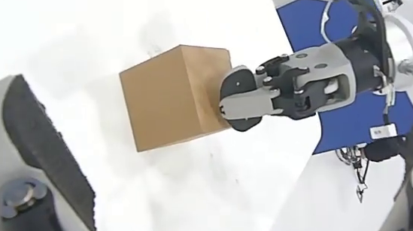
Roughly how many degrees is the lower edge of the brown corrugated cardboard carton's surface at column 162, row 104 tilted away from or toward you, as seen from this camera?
7 degrees away from me
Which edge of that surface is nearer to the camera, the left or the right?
The right edge
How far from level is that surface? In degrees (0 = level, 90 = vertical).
88 degrees
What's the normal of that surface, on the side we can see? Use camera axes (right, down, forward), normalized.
[-0.54, 0.12, -0.83]
